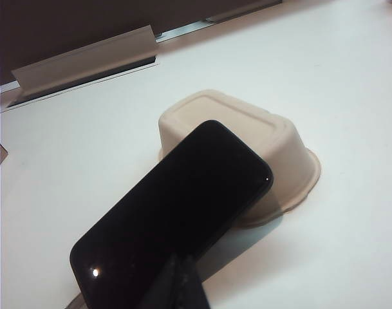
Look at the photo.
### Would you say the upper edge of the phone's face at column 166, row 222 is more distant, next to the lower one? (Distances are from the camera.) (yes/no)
Yes.

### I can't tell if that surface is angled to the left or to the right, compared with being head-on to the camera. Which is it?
Left.

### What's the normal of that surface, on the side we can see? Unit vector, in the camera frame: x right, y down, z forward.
x=-0.39, y=-0.42, z=-0.82

